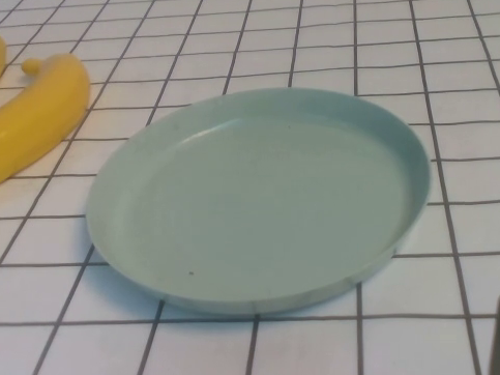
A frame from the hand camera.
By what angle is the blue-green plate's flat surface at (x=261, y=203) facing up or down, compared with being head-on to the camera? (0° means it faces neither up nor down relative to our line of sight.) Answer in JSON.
{"direction": "up", "degrees": 48}
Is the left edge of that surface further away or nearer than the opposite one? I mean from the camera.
further away
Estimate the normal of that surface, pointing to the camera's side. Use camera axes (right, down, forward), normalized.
(-0.15, -0.76, -0.64)
